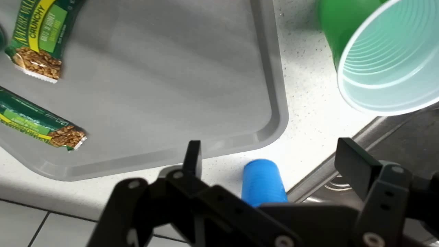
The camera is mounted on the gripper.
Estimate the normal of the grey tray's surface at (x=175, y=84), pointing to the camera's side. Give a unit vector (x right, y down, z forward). (-0.02, 0.66, -0.75)
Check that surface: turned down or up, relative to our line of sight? down
